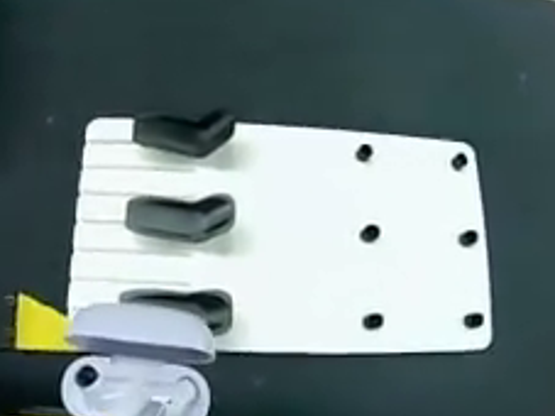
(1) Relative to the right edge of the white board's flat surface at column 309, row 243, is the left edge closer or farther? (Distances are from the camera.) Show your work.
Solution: Normal (right, down, forward): x=0.16, y=-0.30, z=-0.94
Result: Closer
